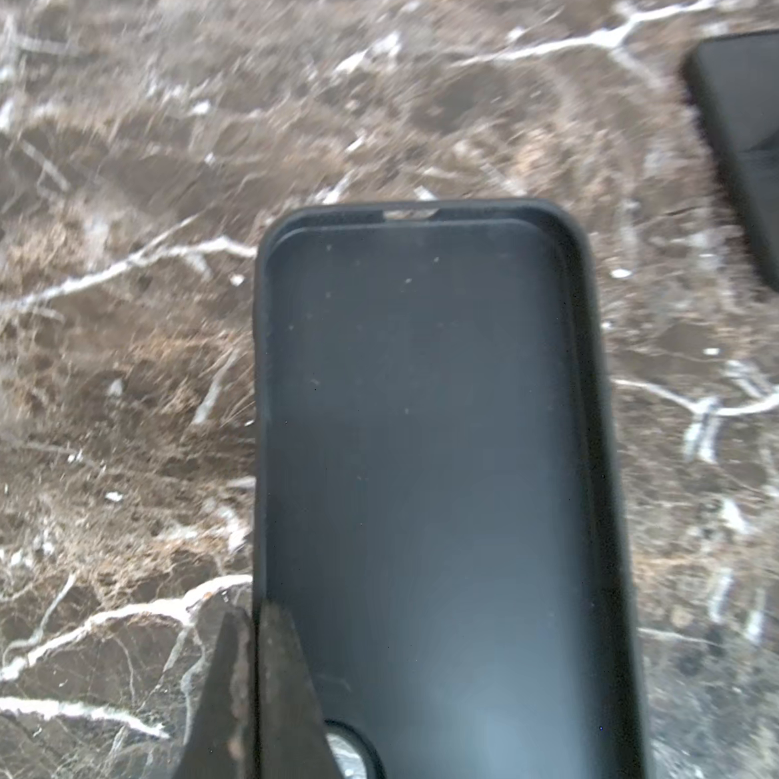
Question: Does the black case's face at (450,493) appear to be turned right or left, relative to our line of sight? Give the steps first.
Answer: Normal (right, down, forward): x=0.23, y=-0.08, z=-0.97
Result: Right.

